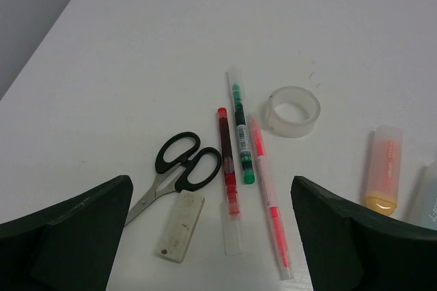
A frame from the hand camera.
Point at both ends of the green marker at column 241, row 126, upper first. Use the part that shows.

column 233, row 67 and column 249, row 184

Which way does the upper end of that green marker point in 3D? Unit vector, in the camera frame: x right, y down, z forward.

x=-0.06, y=-0.82, z=0.58

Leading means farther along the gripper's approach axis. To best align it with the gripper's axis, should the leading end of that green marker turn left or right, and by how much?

turn it right by 4 degrees

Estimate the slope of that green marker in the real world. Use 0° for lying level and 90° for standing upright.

2 degrees

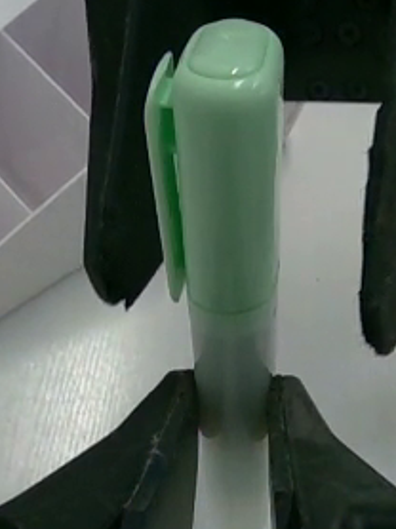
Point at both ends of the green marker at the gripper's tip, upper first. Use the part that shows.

column 207, row 20 and column 236, row 435

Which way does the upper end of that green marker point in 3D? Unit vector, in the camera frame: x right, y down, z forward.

x=-0.08, y=-0.77, z=-0.64

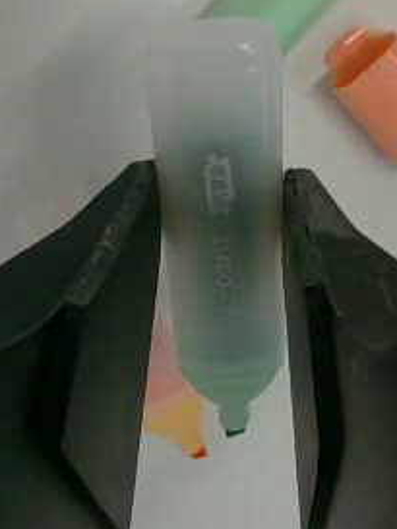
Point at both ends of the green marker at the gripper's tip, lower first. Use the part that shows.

column 235, row 435 and column 209, row 20

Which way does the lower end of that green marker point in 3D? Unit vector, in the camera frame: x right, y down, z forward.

x=0.07, y=0.83, z=0.56

